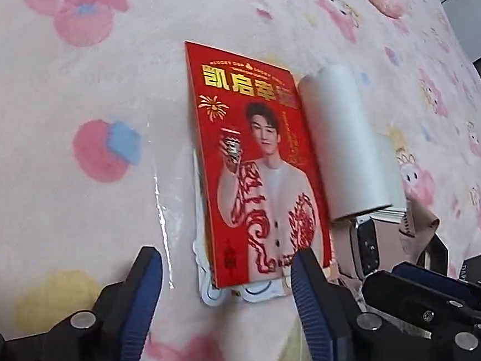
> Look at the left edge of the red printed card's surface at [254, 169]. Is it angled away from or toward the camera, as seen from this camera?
toward
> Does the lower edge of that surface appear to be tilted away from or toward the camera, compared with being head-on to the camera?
toward
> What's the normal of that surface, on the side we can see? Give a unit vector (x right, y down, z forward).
x=0.59, y=-0.30, z=-0.75
